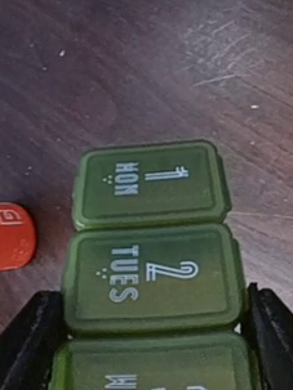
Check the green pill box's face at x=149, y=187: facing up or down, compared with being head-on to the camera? up
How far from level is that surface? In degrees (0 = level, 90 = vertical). 47 degrees
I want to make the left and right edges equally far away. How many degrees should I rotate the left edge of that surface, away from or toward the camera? turn it toward the camera by 8 degrees
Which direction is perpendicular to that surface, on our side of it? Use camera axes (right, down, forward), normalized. x=-0.11, y=-0.62, z=-0.78
